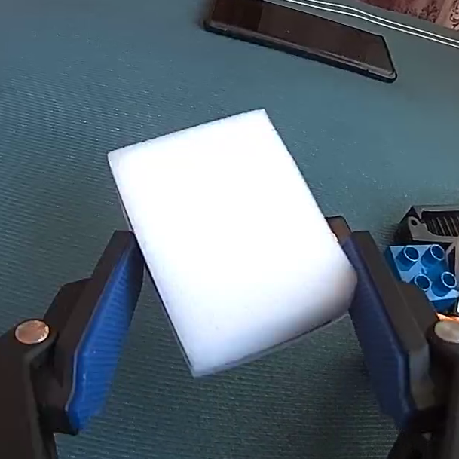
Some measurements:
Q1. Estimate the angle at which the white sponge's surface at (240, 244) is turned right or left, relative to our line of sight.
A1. 3° right

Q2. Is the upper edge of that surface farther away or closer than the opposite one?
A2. farther away

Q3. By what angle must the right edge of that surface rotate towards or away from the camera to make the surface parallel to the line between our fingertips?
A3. turn it 2° towards the camera

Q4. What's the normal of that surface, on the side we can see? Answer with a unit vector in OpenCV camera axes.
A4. [0.03, -0.31, -0.95]

